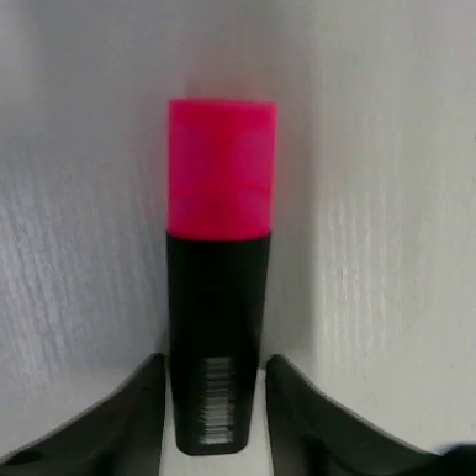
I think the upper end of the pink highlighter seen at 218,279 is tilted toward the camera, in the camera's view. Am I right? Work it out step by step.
Ends: upper 226,99; lower 210,455
Axis, lower to upper (right, down, forward): [0.06, -0.95, -0.30]
Result: yep
